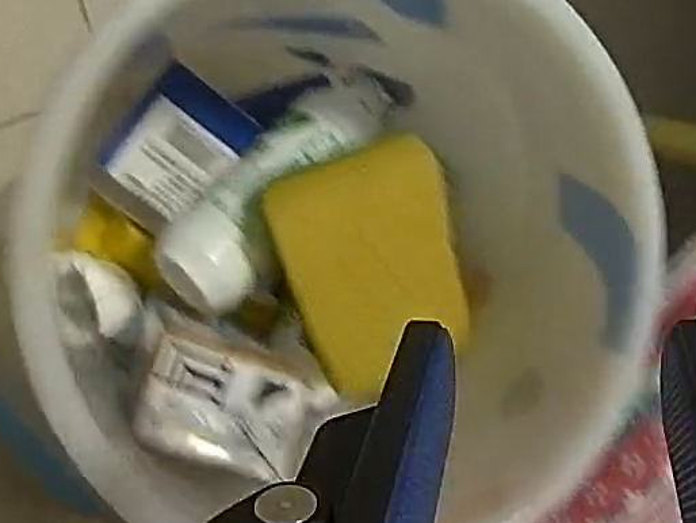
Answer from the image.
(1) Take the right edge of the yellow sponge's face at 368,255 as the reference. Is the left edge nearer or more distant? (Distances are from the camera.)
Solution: nearer
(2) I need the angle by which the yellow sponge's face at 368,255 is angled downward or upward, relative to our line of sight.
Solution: down by 14°
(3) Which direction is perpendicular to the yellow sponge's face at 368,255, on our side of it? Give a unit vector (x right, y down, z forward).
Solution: [0.20, 0.24, -0.95]
